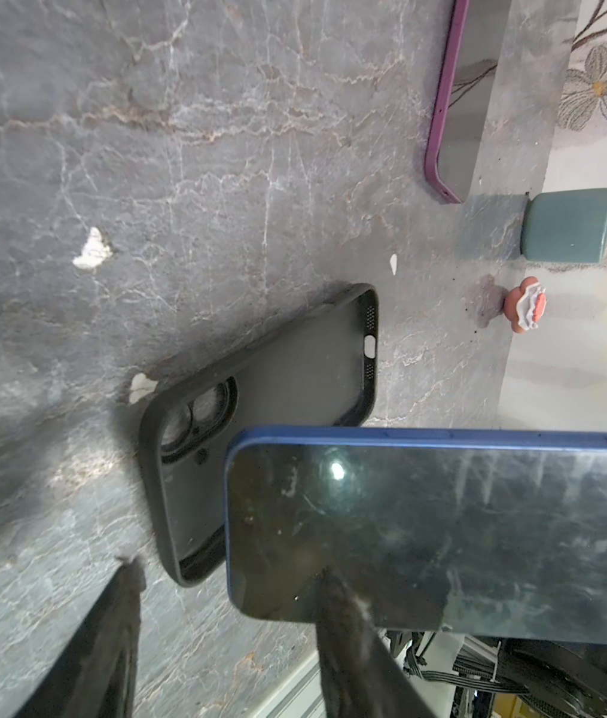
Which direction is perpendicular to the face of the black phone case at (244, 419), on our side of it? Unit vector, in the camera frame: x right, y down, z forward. (0.82, 0.18, -0.55)
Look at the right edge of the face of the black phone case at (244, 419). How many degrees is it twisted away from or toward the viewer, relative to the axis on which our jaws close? away by 44 degrees
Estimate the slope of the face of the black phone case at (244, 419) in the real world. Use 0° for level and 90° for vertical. 1 degree
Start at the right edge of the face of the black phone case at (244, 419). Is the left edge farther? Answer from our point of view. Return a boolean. false
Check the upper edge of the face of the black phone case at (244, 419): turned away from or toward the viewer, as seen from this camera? toward
